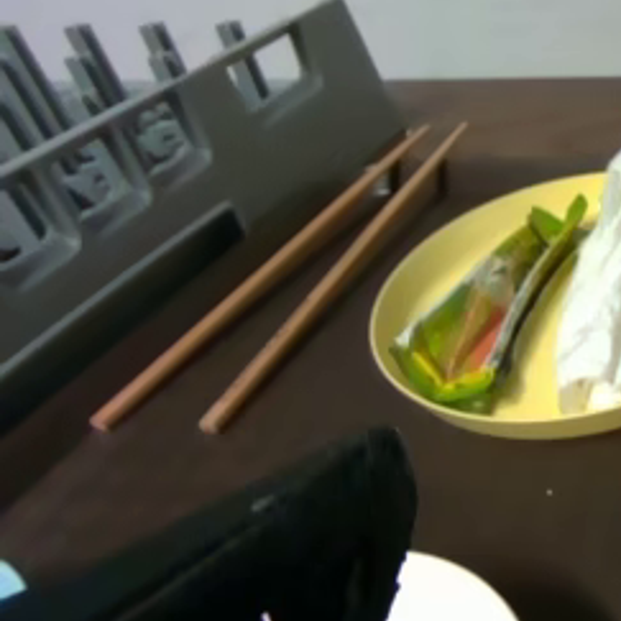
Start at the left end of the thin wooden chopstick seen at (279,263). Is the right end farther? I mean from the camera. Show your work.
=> Ends: right (426,127); left (99,429)
Axis, left to right (right, down, forward): (0.54, -0.64, 0.55)
Result: Yes.
